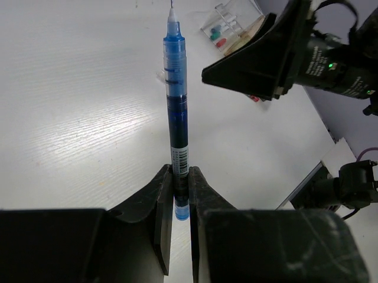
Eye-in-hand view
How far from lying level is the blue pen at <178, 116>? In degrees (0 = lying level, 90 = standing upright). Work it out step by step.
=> Ends: upper <172, 0>; lower <183, 220>
Axis, lower to upper (right, down, forward): x=-0.02, y=-0.87, z=-0.49
Up: x=0.51, y=-0.32, z=-0.80
Result: 41 degrees
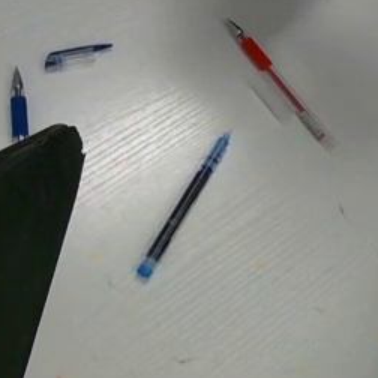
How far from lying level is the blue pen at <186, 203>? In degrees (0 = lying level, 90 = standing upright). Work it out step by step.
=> Ends: upper <229, 133>; lower <139, 277>
Axis, lower to upper (right, down, forward): x=0.50, y=-0.80, z=0.33
Up: x=0.15, y=-0.28, z=-0.95
Result: 1 degree
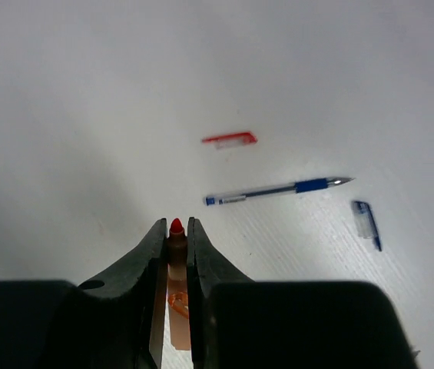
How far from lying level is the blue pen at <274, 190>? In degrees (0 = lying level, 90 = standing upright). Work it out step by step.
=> Ends: right <353, 179>; left <204, 200>
Axis, left to right (right, down, forward): x=0.99, y=-0.15, z=-0.01
Up: x=0.04, y=0.04, z=-1.00
Result: 3 degrees
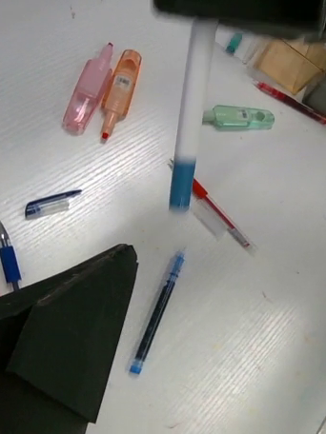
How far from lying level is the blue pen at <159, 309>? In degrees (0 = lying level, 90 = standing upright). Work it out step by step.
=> Ends: upper <183, 251>; lower <133, 373>
Axis, lower to upper (right, down, forward): x=0.37, y=-0.84, z=0.38
Up: x=0.26, y=-0.30, z=-0.92
Result: 0 degrees
